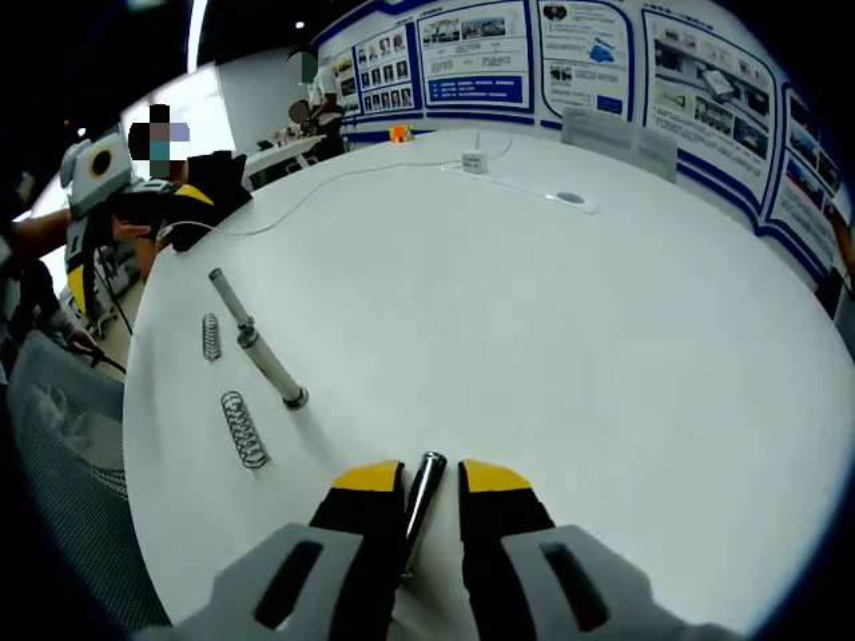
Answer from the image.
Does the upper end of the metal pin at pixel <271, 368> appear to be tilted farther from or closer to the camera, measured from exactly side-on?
Closer
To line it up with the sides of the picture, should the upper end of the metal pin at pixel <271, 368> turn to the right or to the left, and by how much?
Turn it right by 38 degrees
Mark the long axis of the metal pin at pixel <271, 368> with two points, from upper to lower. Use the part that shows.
<243, 329> and <303, 406>
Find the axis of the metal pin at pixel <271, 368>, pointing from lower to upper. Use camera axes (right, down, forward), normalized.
[-0.06, -0.69, -0.72]
